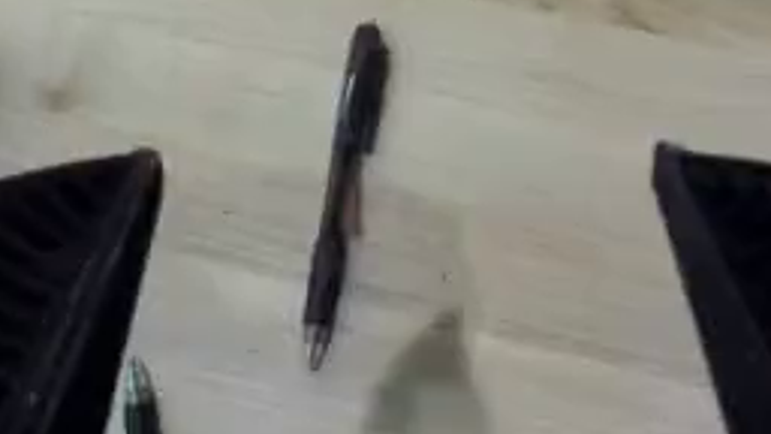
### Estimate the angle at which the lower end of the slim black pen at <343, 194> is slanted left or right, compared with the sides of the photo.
left by 11°

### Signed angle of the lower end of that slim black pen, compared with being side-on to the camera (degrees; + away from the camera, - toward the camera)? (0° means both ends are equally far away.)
-12

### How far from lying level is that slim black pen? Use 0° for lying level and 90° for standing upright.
0°

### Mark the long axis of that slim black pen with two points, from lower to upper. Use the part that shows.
<310, 368> and <375, 25>

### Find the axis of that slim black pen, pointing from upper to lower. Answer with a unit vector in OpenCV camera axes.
[-0.17, 0.97, -0.18]

